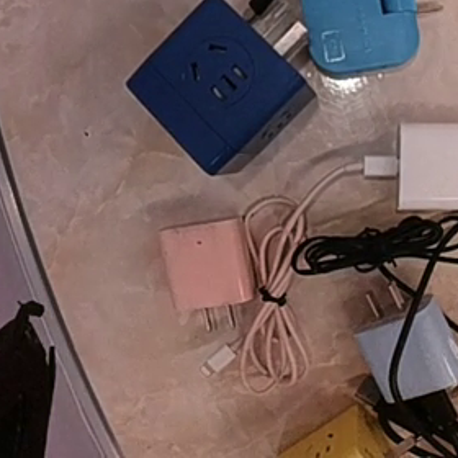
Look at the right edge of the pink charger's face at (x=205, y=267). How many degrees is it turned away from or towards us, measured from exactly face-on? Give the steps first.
Normal (right, down, forward): (-0.19, 0.12, -0.98)
Result: Towards us by 13°
